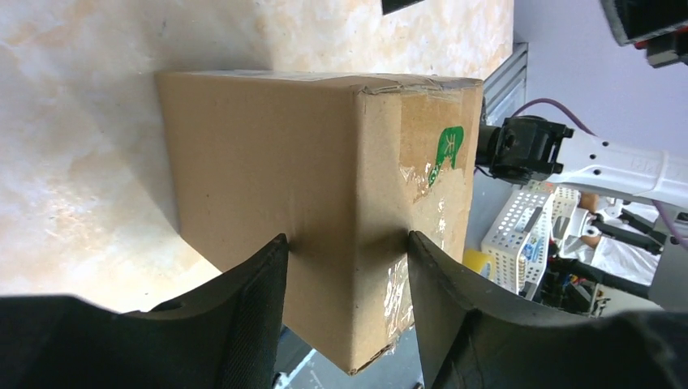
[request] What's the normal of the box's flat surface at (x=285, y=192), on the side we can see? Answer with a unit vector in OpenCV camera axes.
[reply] x=-0.71, y=0.22, z=-0.67
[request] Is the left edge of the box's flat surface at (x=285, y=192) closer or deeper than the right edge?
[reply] Deeper
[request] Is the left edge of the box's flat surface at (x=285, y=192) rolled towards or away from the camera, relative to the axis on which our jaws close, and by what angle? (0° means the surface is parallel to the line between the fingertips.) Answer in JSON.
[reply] {"direction": "away", "degrees": 45}
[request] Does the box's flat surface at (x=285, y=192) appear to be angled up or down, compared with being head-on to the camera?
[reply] Down
